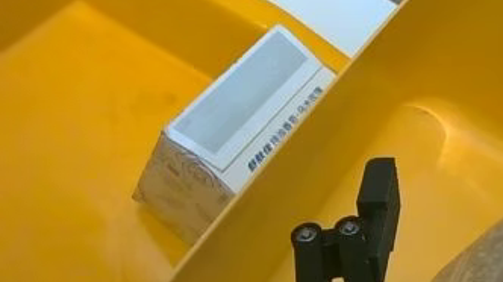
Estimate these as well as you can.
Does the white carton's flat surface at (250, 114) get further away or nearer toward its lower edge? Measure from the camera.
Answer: nearer
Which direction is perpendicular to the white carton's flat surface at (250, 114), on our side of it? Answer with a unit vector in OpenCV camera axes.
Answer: [0.19, -0.30, -0.93]
